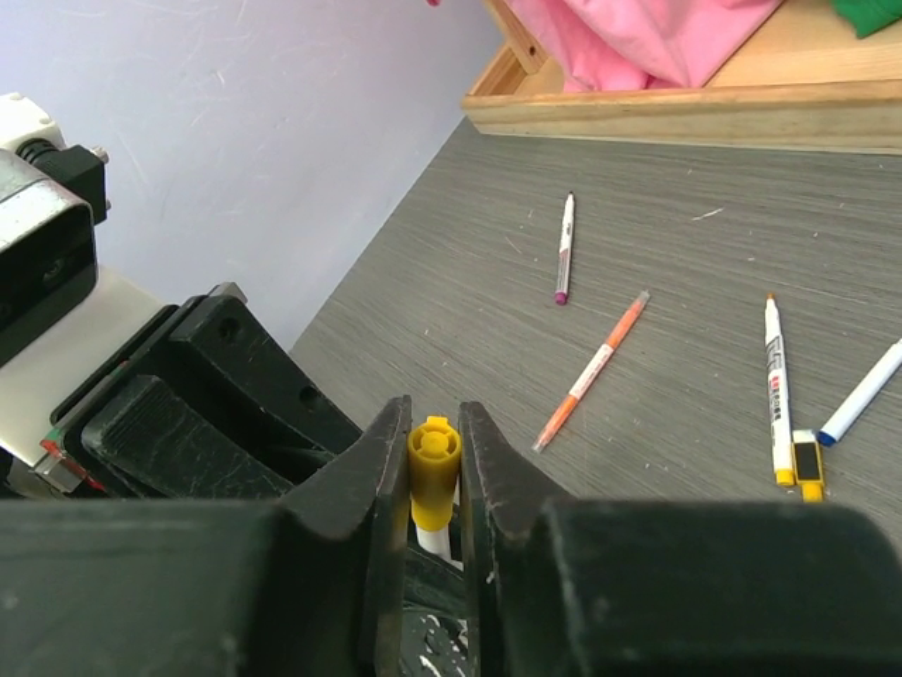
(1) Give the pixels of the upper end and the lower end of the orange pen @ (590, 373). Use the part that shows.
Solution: (647, 291) and (535, 452)
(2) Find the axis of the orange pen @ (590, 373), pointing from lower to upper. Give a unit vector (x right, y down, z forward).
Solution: x=0.59, y=-0.81, z=0.07
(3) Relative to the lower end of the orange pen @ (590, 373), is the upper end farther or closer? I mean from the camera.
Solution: farther
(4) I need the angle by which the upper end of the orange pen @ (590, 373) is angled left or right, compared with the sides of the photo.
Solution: 35° right
